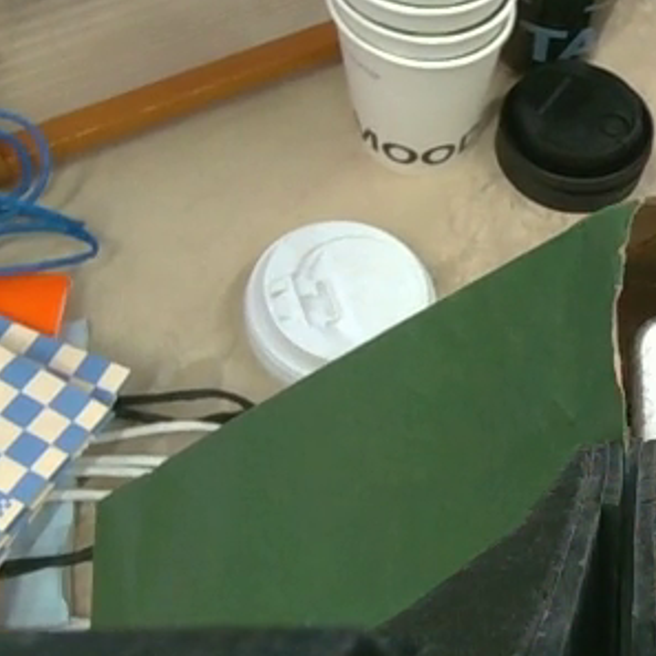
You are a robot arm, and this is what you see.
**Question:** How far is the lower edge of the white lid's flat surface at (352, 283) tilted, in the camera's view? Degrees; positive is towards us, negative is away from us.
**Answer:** 26

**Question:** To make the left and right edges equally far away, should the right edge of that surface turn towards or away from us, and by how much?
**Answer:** turn it 8 degrees towards us

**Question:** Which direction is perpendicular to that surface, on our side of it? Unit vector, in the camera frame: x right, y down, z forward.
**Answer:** (0.09, -0.40, -0.91)

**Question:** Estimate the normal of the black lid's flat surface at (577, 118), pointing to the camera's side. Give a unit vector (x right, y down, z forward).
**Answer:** (-0.09, -0.47, -0.88)

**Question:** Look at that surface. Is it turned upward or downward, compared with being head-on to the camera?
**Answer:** upward

